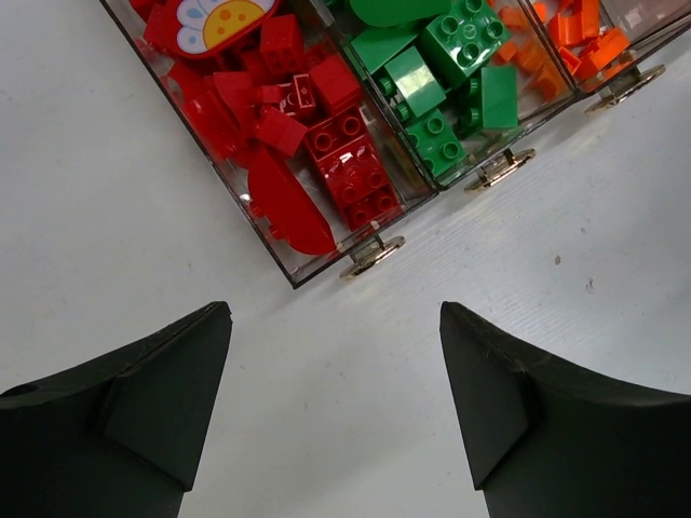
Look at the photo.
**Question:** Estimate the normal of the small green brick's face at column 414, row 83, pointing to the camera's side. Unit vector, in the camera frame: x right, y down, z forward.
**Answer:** [0.06, 0.11, -0.99]

